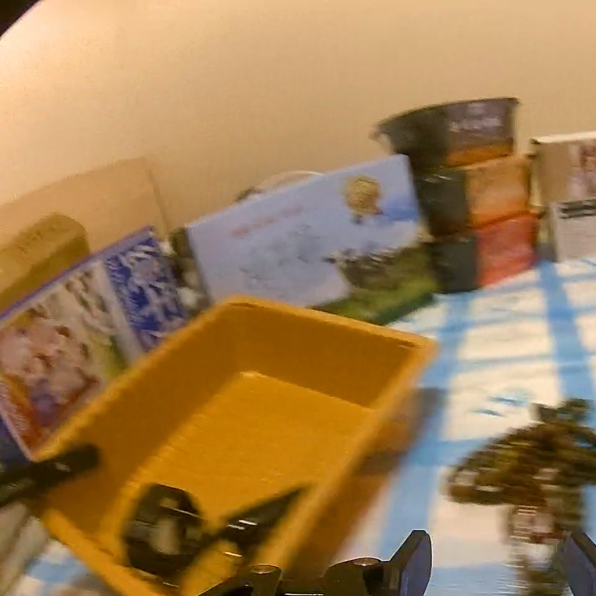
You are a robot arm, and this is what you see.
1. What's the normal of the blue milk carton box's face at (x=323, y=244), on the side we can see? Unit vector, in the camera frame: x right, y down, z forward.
[0.38, 0.06, -0.92]
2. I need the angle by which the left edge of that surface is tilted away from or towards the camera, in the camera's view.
Towards by 25 deg
